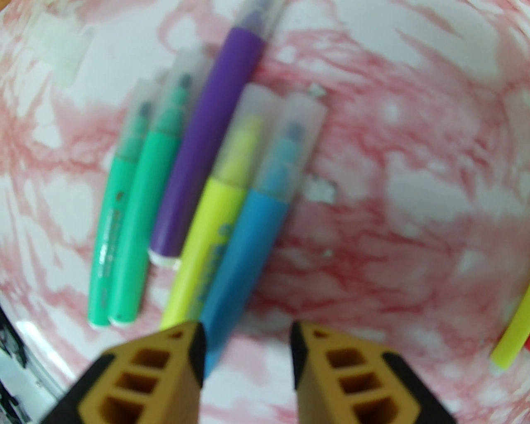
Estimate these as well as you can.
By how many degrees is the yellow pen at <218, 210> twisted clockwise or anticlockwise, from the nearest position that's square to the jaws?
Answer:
Clockwise by 23 degrees.
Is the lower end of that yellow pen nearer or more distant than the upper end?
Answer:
More distant.
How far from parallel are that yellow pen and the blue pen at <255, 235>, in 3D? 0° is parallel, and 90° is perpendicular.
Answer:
1 degree.
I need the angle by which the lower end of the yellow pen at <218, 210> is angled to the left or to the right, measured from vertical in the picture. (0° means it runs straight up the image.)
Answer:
Left by 20 degrees.
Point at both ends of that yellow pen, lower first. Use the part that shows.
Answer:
<175, 333> and <265, 87>
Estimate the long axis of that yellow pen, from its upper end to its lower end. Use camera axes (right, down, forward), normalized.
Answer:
(-0.37, 0.92, 0.15)
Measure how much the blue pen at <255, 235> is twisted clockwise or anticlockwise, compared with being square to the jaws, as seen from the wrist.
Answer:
Clockwise by 23 degrees.
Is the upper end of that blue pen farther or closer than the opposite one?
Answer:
Closer.
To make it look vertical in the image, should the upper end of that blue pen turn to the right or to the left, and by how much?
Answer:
Turn it left by 23 degrees.
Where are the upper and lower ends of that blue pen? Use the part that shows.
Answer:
<311, 95> and <197, 371>
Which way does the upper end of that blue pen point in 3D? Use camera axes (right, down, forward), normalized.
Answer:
(0.37, -0.92, -0.14)
